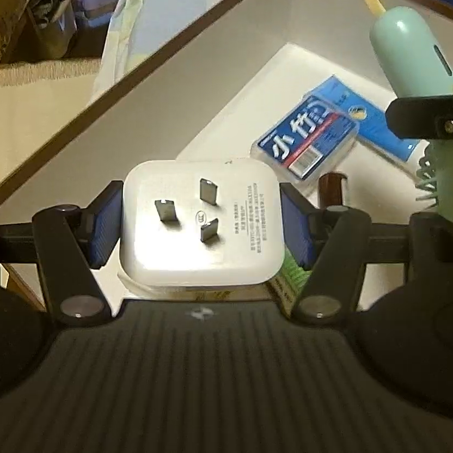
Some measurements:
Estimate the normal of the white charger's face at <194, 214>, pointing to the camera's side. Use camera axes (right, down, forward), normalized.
(0.02, -0.27, -0.96)
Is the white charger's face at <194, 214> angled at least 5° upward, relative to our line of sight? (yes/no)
Yes
